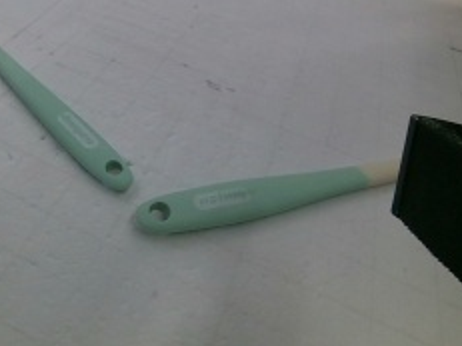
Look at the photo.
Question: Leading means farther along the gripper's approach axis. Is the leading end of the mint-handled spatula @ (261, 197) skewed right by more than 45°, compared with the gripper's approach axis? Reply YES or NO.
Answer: YES

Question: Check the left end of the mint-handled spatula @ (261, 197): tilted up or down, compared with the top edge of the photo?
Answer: Down

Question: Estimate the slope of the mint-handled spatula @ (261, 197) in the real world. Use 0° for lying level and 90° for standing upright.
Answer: 2°

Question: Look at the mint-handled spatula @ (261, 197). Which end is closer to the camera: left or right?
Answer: Left

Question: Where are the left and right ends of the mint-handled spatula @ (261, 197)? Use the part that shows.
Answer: (136, 222) and (401, 169)

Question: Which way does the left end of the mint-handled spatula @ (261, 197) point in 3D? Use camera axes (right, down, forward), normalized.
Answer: [-0.85, 0.16, -0.51]

